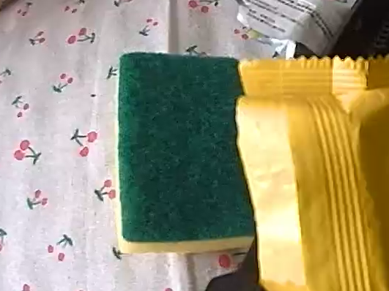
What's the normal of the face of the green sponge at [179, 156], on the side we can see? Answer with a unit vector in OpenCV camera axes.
(0.17, -0.44, -0.88)
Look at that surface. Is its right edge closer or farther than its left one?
Farther.
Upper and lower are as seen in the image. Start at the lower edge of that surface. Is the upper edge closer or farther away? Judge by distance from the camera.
Farther away.
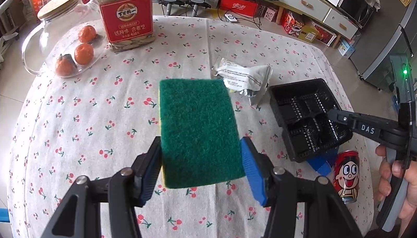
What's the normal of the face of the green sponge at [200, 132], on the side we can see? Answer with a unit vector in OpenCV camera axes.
(0.23, -0.35, -0.91)
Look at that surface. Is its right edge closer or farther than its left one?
Farther.
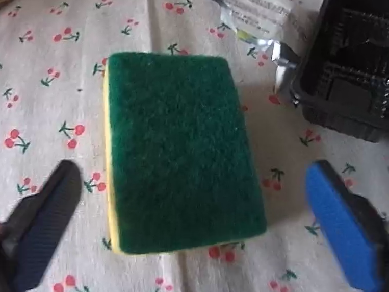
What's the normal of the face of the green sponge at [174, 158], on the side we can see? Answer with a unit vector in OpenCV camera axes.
(0.30, -0.34, -0.89)
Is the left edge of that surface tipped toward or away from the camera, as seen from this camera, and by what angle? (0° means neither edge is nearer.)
Toward the camera by 15 degrees.
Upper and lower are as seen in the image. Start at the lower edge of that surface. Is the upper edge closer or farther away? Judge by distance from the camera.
Farther away.
